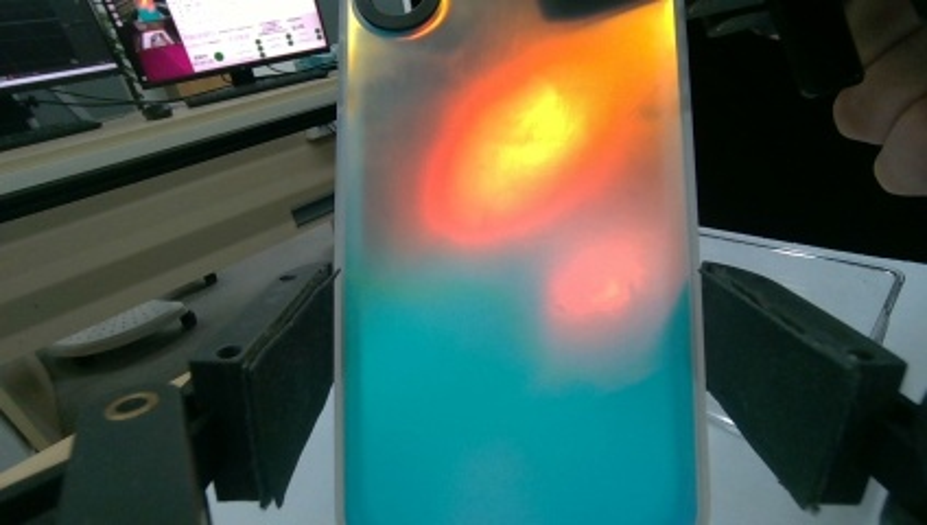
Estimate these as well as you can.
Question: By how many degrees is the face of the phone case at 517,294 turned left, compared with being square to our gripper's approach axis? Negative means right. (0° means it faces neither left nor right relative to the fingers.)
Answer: 1

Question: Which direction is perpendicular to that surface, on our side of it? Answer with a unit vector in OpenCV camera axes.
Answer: (-0.02, -0.18, -0.98)

